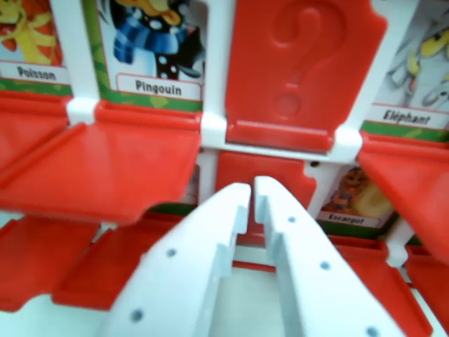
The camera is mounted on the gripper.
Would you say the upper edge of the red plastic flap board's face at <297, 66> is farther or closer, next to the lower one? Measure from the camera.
Closer
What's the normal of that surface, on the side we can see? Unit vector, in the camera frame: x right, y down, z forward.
[-0.11, 0.59, -0.80]
